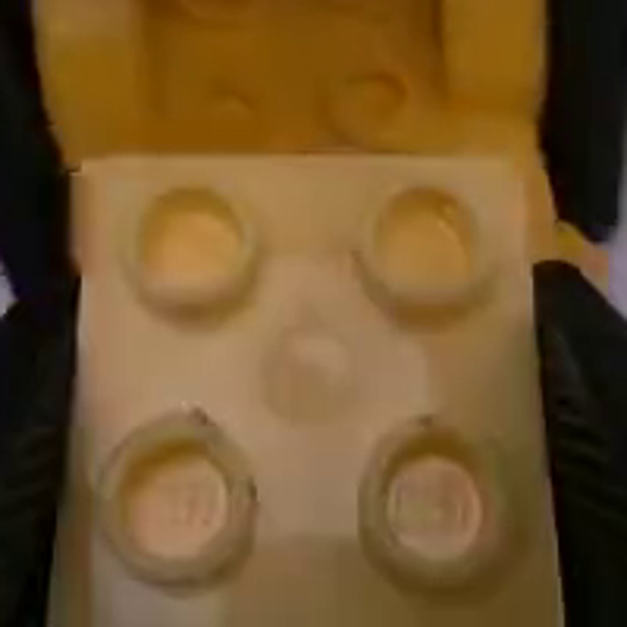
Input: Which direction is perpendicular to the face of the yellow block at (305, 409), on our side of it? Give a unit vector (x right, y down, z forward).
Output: (0.03, -0.17, -0.98)
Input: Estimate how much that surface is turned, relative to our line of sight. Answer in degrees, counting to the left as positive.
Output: -2
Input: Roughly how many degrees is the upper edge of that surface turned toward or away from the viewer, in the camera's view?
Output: 6° away.
